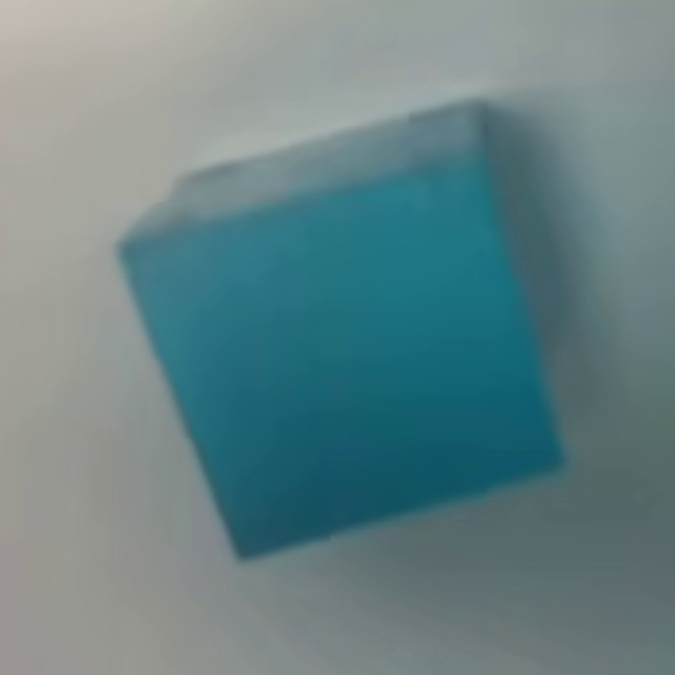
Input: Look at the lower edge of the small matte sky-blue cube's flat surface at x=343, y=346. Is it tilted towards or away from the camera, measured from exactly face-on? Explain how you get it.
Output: Normal (right, down, forward): (-0.06, 0.27, -0.96)
Result: away
